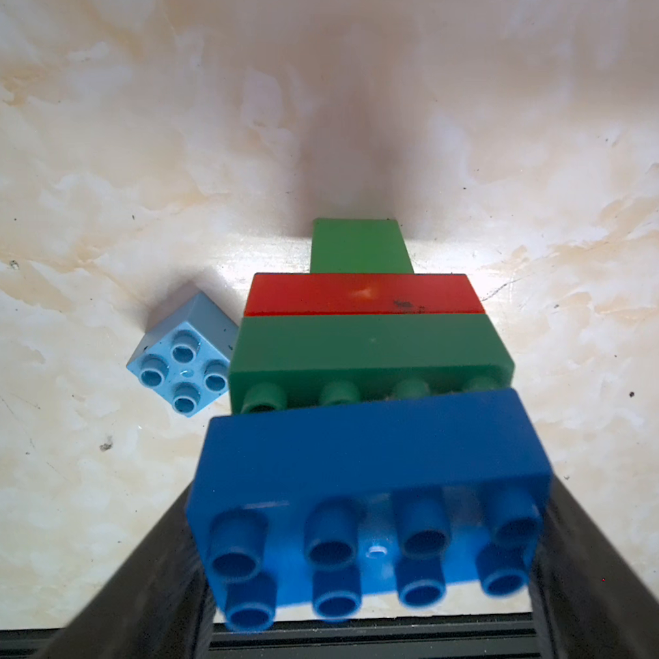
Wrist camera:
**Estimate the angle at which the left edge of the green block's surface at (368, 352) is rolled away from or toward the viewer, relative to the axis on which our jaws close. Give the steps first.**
Normal (right, down, forward): [-0.02, -0.80, -0.60]
Line between the fingertips: [1.00, 0.00, -0.08]
Result: 2 degrees toward the viewer

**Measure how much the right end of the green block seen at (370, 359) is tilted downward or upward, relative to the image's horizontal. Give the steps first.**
Ends: right (511, 347); left (229, 370)
Result: 5 degrees upward

